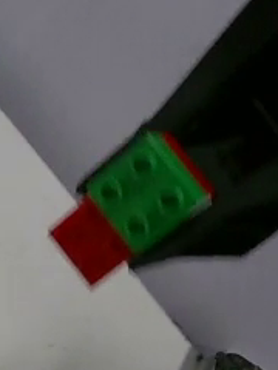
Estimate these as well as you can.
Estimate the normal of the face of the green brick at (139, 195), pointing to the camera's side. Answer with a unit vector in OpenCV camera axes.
[-0.23, -0.06, -0.97]

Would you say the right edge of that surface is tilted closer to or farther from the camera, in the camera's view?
Closer.

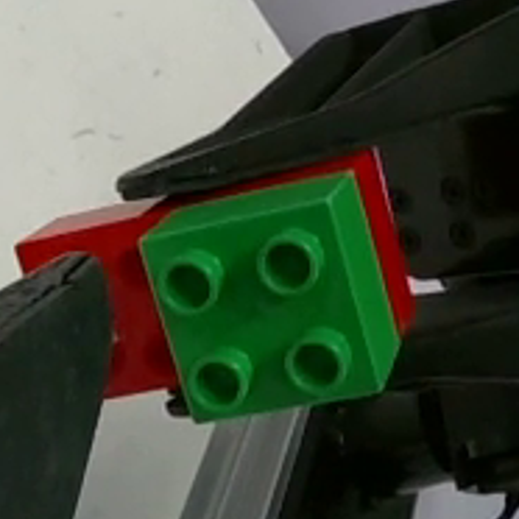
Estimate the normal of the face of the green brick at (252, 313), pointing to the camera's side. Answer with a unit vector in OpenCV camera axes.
[-0.16, 0.24, -0.96]

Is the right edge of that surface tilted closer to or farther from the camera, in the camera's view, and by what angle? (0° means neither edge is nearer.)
10 degrees closer.

